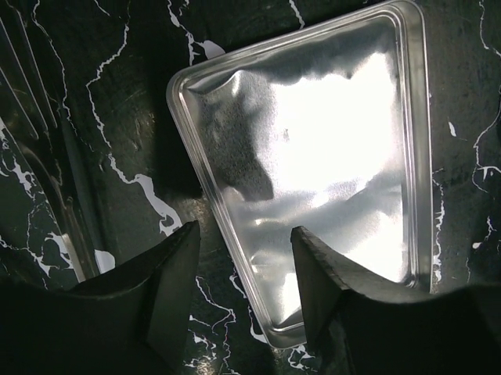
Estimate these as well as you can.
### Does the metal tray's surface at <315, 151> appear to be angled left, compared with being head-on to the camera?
no

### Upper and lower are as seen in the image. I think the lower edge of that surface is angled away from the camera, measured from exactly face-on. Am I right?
yes

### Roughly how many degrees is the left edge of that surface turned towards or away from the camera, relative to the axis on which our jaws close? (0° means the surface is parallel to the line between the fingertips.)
7 degrees towards

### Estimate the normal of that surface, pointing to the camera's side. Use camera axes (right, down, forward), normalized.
[0.12, 0.42, -0.90]

